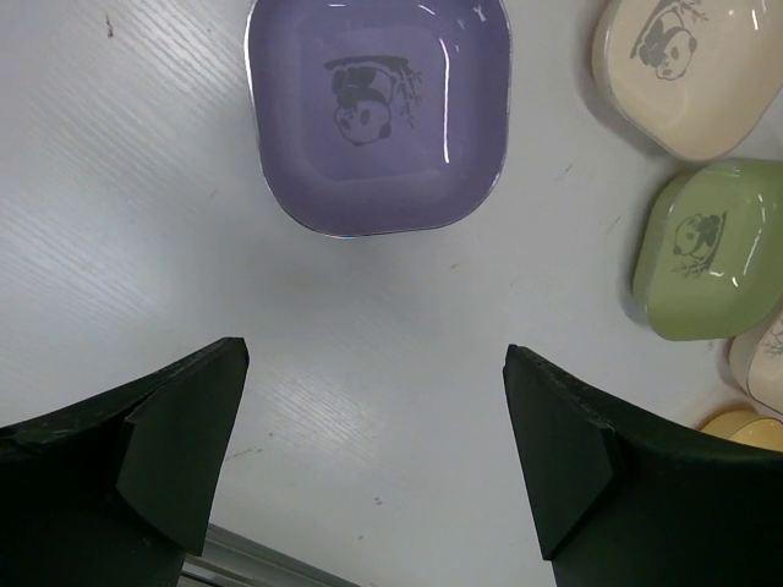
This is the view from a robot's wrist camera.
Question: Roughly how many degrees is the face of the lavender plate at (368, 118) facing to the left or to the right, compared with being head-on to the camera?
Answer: Right by 13 deg.

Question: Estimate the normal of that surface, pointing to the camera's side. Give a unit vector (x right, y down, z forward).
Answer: [0.27, 0.35, -0.90]

